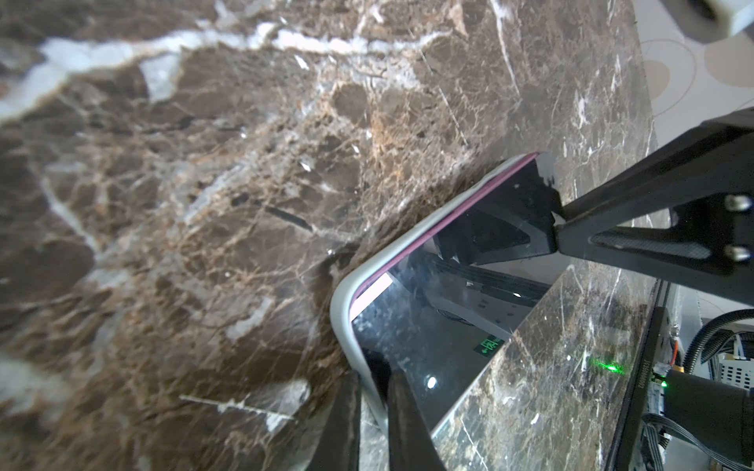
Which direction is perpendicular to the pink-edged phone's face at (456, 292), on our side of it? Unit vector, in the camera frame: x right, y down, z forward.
(0.55, 0.03, -0.84)

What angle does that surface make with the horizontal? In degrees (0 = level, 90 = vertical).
2 degrees

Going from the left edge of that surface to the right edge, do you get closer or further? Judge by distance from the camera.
further

